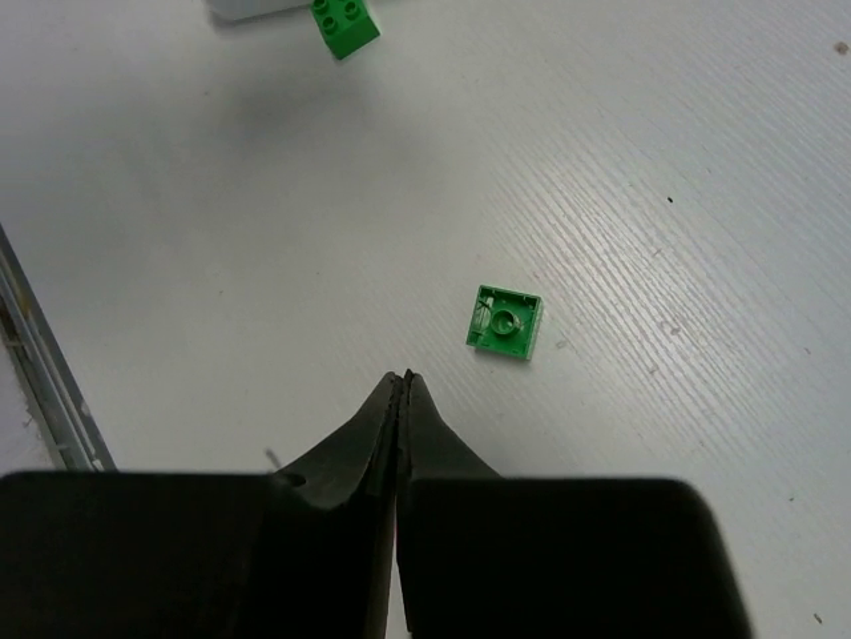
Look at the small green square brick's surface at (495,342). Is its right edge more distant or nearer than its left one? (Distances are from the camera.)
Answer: nearer
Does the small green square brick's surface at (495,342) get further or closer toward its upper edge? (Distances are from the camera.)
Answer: further
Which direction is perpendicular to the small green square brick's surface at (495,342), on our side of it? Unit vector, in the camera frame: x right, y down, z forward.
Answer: x=-0.36, y=-0.18, z=-0.91
